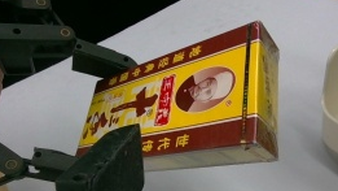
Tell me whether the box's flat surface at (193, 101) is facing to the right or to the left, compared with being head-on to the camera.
left
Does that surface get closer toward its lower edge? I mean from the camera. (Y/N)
Y
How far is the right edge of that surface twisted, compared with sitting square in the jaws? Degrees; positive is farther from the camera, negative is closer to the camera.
-33
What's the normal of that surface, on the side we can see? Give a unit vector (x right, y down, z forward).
x=-0.66, y=-0.43, z=-0.62
